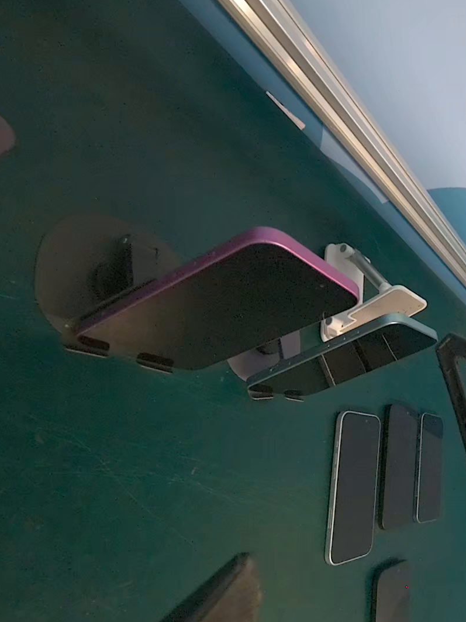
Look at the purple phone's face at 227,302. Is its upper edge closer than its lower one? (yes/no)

Yes

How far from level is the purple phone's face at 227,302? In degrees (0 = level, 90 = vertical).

80 degrees

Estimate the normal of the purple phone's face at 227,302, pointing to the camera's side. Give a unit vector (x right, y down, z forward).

[-0.09, 0.88, -0.46]

